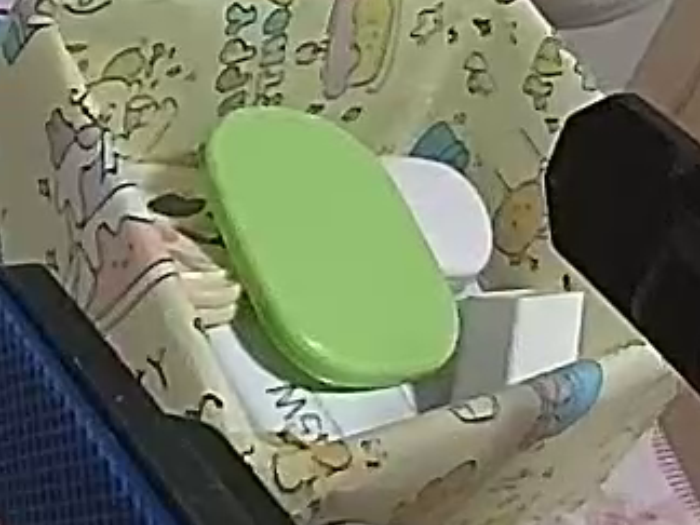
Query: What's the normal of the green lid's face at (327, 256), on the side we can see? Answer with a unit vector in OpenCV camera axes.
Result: (0.56, -0.61, -0.57)
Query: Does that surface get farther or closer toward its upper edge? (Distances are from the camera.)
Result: Farther.
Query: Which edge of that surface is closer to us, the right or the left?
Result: Left.
